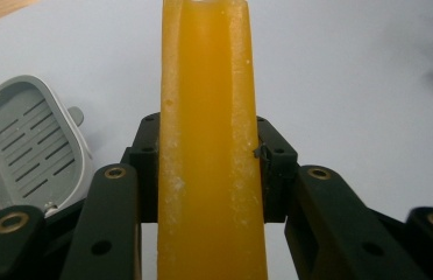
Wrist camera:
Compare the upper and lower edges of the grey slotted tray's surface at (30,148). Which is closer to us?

lower

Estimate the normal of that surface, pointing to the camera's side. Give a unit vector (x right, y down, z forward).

[-0.06, -0.20, -0.98]

